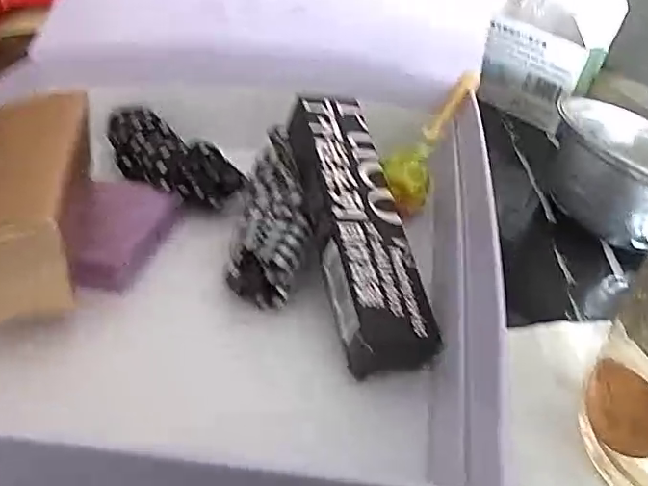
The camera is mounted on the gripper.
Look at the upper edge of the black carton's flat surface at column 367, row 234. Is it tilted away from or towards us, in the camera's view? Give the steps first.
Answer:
Normal (right, down, forward): (0.27, -0.63, -0.73)
Result: away
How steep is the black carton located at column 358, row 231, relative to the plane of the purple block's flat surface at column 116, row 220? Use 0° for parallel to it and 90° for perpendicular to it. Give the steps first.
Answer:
Ends: lower column 398, row 372; upper column 319, row 92
Axis, upper to lower (right, down, forward): (0.19, 0.78, -0.60)
Other normal: (0.15, -0.77, -0.62)
Result: 12°
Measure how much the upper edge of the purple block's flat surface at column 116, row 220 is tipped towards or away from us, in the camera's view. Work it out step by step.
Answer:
Normal (right, down, forward): (0.15, -0.77, -0.62)
Result: away by 54°
